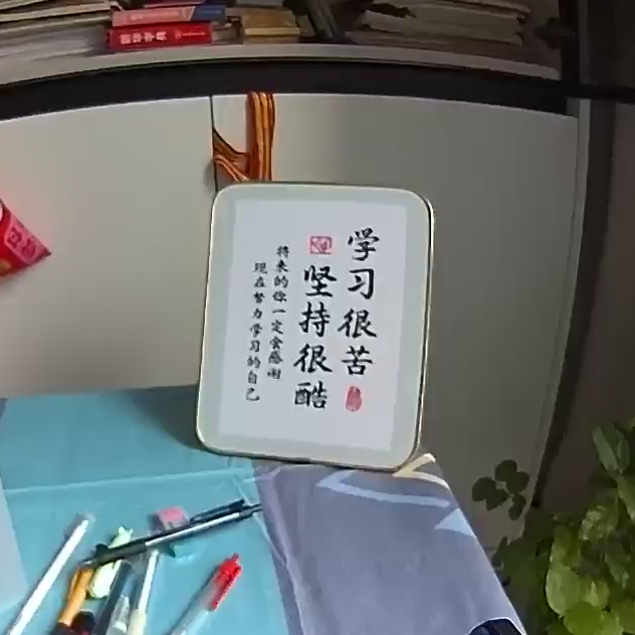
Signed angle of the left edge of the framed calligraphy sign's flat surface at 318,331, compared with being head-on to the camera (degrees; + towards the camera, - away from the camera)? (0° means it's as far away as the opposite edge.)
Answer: -7
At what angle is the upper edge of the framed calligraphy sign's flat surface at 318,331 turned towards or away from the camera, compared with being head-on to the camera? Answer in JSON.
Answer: {"direction": "away", "degrees": 5}
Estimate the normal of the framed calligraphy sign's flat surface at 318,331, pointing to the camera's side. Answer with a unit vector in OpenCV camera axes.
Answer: x=-0.12, y=-0.11, z=-0.99
